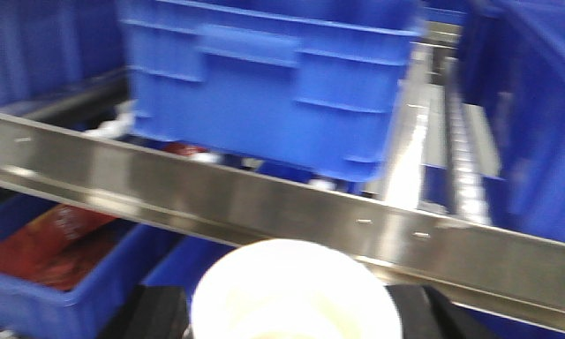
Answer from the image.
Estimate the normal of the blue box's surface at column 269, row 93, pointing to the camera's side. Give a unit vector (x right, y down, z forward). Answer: [-0.24, 0.52, -0.82]
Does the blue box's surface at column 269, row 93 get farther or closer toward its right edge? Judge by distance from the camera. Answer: closer
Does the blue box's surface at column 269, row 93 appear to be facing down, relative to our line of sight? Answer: yes
